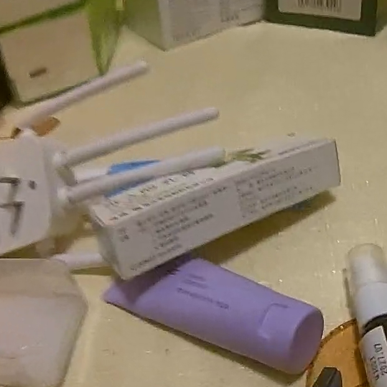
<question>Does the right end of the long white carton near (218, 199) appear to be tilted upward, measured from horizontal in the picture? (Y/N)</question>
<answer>Y</answer>
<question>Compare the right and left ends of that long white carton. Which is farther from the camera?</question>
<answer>Right</answer>
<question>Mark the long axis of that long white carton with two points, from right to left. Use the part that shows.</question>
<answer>(338, 153) and (101, 250)</answer>
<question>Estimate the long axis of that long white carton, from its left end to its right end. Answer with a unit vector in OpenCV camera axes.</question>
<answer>[0.89, -0.34, 0.29]</answer>
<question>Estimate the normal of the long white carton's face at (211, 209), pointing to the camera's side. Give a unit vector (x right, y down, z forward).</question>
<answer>[0.36, 0.16, -0.92]</answer>
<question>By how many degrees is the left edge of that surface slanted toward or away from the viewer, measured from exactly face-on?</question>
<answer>24° toward</answer>
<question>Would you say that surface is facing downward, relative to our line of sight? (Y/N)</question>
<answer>Y</answer>
